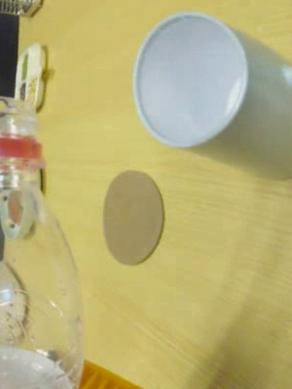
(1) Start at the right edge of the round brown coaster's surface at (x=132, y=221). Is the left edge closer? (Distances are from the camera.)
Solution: No
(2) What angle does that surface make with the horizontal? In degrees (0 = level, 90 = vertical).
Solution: 1°
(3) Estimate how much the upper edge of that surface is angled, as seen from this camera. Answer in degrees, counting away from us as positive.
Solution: 7
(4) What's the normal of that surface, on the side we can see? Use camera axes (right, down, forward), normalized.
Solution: (-0.78, -0.11, -0.61)
